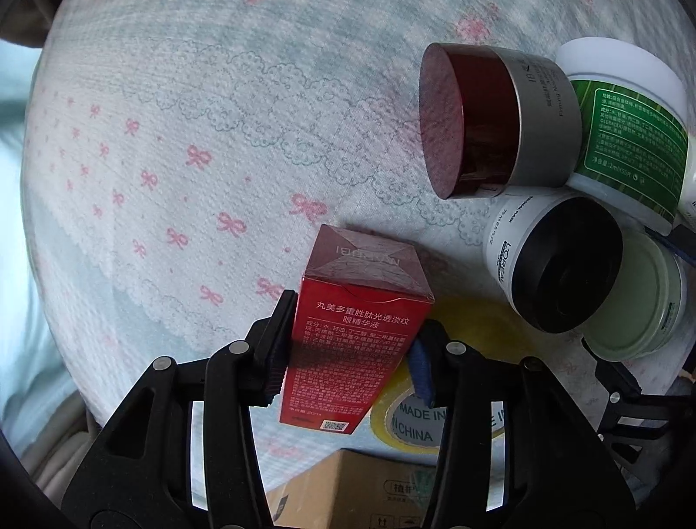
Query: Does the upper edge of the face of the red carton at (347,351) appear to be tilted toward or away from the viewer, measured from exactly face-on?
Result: Toward
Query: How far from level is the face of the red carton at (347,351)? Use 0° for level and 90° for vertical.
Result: 6 deg
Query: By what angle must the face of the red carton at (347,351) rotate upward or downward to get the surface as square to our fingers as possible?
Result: Turn it 5 deg up
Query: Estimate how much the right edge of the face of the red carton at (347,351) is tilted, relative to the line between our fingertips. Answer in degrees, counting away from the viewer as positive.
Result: -1
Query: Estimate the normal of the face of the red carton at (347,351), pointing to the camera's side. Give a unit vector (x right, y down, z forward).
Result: [-0.01, 0.46, -0.89]
